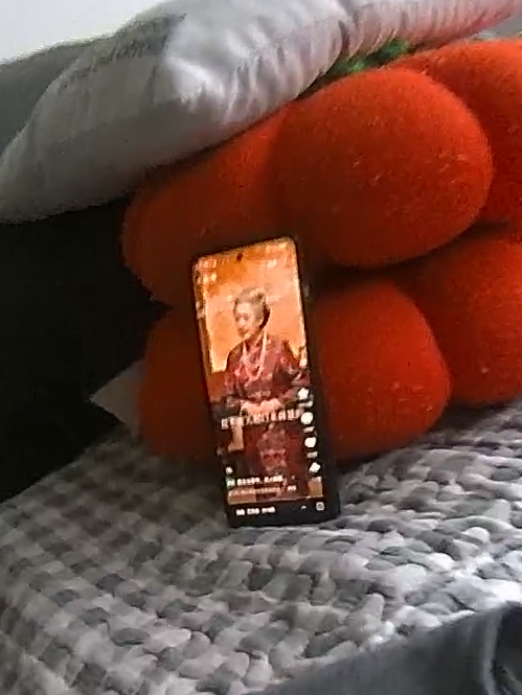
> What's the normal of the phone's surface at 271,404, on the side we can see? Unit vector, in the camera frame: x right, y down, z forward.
x=-0.42, y=0.10, z=-0.90
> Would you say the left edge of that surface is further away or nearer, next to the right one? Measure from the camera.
Further away.
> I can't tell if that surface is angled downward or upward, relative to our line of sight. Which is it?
Down.
